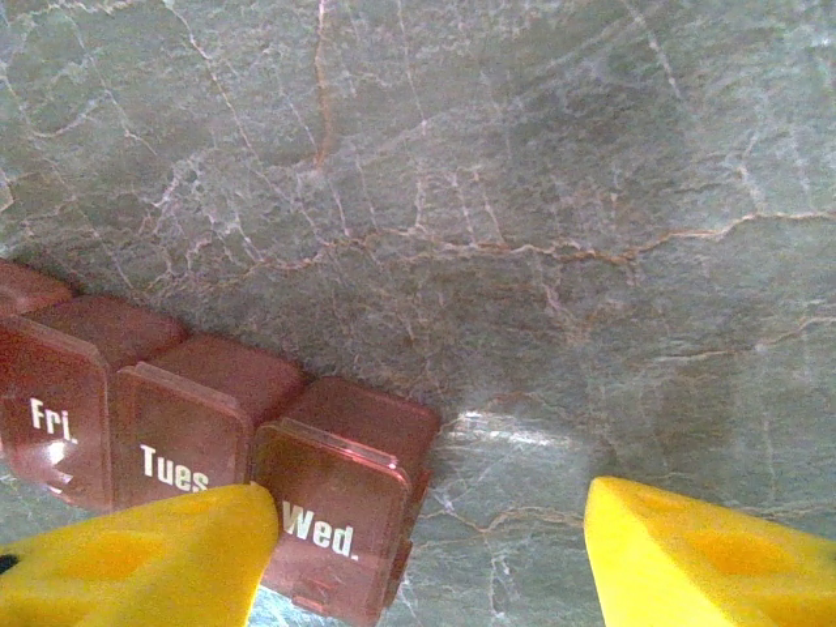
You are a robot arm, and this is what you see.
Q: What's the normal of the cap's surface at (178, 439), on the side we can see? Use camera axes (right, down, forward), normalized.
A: x=-0.27, y=0.31, z=-0.91
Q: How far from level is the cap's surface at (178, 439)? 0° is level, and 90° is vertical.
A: 2 degrees
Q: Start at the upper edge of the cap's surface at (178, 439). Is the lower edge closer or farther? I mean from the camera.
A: farther
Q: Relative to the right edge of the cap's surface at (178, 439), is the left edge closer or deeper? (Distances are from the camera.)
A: deeper
